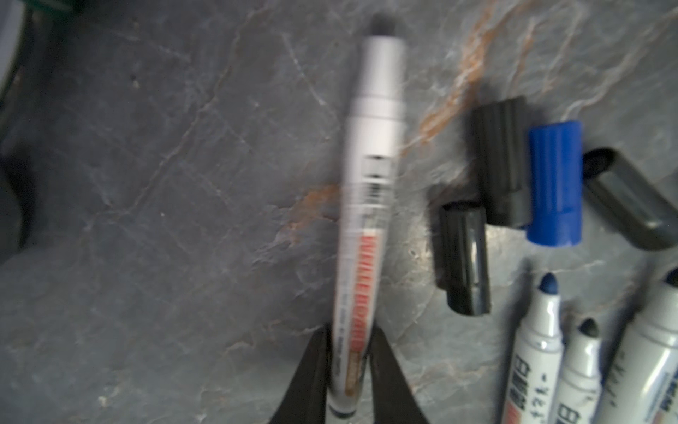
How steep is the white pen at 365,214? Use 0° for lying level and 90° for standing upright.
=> 6 degrees
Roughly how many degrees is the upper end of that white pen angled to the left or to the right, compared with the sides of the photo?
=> 7 degrees right
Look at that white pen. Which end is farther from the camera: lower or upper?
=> Lower
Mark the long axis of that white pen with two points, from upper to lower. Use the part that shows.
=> 388,16 and 341,417
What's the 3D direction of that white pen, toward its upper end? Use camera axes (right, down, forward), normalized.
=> (0.10, -0.98, -0.18)
